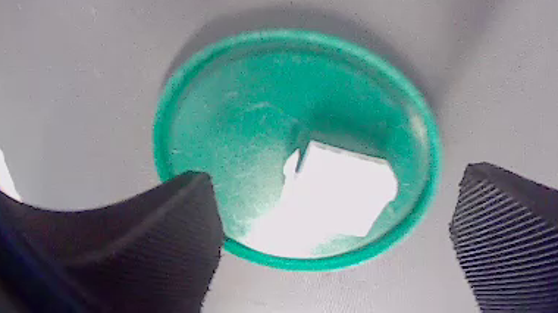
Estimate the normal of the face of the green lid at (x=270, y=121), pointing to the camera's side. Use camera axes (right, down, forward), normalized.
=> (-0.13, 0.40, -0.91)
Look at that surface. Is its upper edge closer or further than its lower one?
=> closer
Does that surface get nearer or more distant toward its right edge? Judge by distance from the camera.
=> nearer
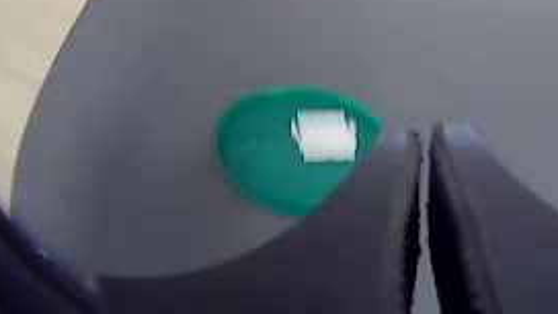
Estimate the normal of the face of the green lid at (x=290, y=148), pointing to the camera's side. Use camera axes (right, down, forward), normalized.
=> (-0.09, -0.53, -0.84)
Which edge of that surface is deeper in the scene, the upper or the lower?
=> the upper edge
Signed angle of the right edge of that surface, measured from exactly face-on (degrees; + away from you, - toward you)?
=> -5
